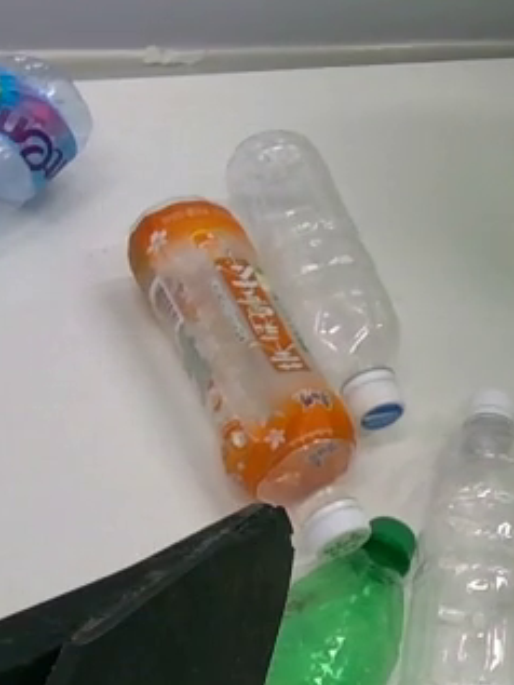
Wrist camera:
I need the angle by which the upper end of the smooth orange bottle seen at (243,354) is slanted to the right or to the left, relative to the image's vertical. Left by 28°
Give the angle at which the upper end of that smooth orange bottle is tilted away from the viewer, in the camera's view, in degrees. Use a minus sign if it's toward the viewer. 32
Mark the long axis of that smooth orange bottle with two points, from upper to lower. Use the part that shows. (163,204) and (317,494)
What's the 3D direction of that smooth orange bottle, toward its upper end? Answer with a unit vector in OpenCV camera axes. x=-0.39, y=-0.77, z=0.51
